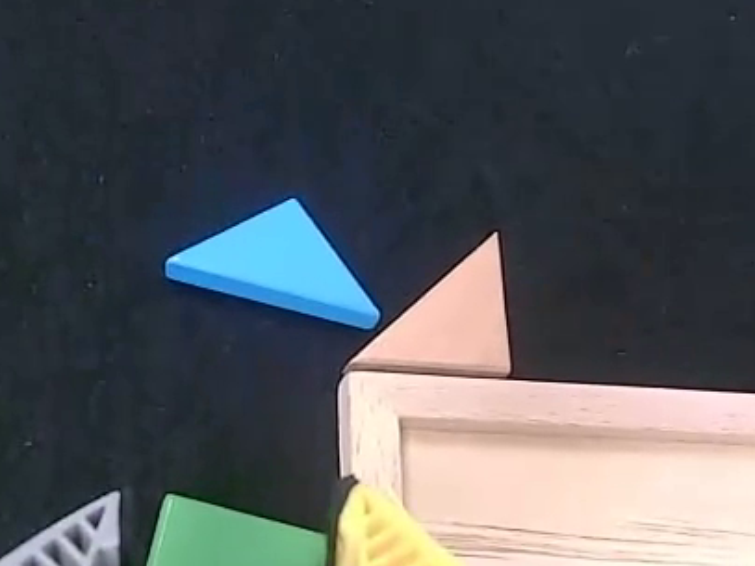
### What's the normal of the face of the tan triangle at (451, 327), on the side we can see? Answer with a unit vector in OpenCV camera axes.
[0.25, -0.44, -0.86]

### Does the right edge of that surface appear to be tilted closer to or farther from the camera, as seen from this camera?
farther from the camera

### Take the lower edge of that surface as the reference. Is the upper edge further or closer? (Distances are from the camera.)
further

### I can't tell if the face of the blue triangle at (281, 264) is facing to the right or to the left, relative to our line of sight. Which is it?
to the right

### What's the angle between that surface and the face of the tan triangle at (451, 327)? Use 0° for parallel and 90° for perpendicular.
1 deg

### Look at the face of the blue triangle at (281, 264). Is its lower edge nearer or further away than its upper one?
nearer

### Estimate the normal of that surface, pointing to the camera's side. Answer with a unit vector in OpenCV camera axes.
[0.26, -0.43, -0.87]

